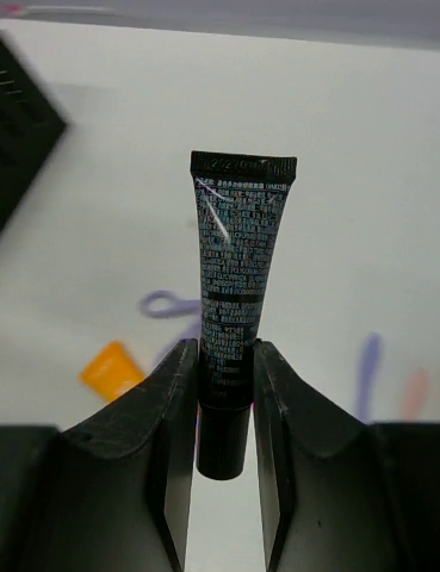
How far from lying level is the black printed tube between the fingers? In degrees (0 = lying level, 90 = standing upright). 41 degrees
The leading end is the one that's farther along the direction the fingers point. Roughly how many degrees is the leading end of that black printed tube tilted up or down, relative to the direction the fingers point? up by 59 degrees
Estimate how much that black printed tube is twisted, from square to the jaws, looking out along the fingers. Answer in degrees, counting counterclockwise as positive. -6
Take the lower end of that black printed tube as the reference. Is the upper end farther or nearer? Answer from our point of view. nearer
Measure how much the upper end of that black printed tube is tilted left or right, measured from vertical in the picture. right by 5 degrees
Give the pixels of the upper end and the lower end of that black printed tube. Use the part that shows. (246,154) and (216,479)
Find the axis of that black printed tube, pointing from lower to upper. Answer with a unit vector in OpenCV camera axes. x=0.08, y=-0.95, z=-0.32
